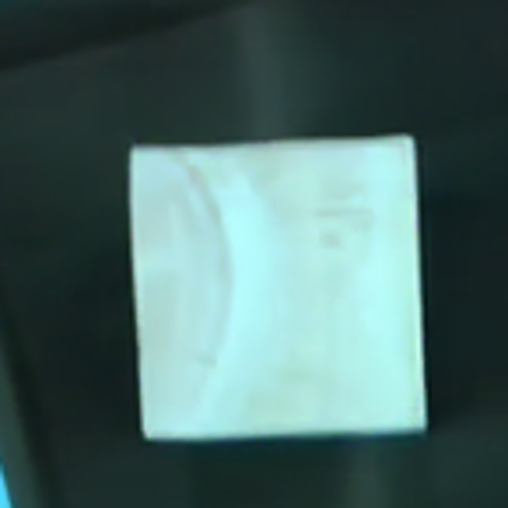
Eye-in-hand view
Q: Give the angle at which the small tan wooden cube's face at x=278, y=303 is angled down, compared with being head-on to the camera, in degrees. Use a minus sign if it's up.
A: -7
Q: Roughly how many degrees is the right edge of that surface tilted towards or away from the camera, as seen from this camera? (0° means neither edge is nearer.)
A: 5° towards
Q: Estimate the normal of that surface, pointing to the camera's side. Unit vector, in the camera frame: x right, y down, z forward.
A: x=-0.09, y=-0.15, z=-0.98
